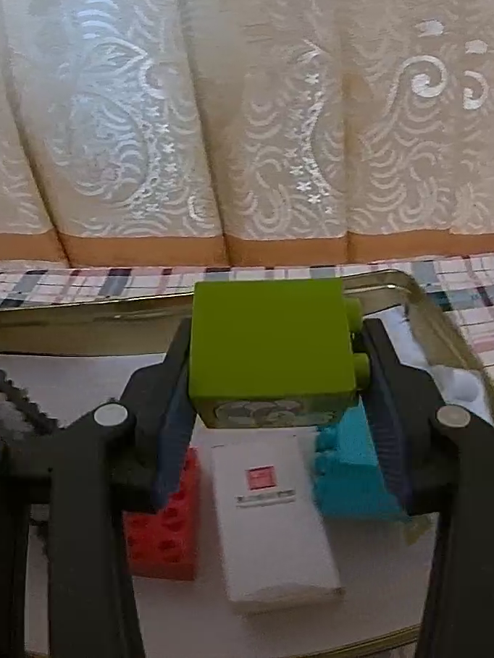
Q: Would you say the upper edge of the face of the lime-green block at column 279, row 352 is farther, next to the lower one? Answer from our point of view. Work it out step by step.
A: Normal (right, down, forward): x=-0.04, y=-0.41, z=-0.91
Result: Yes
